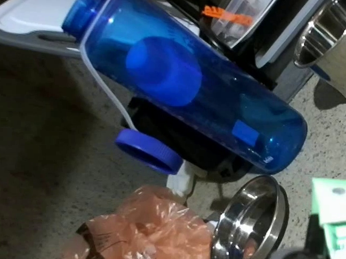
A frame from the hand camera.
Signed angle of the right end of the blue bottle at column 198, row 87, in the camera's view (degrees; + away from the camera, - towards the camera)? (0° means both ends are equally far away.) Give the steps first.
Ends: right column 299, row 151; left column 72, row 6
Axis, left to right (right, down, forward): [0.86, 0.49, 0.12]
Result: 8

